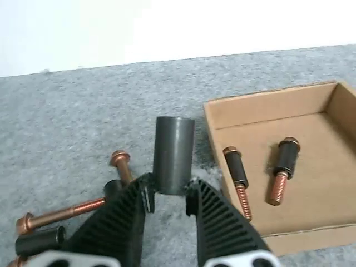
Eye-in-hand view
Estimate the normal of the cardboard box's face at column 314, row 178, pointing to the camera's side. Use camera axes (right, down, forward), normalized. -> (-0.11, -0.73, -0.67)
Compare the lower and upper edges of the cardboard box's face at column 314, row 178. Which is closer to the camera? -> Lower.
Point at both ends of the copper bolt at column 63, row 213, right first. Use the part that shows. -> column 105, row 202 and column 15, row 226
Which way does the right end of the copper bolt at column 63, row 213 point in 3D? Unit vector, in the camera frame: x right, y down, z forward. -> (0.95, -0.22, 0.21)
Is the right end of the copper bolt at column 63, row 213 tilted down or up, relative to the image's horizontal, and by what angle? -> Up by 15°.
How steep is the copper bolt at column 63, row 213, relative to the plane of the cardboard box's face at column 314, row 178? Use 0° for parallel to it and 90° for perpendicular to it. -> 5°.
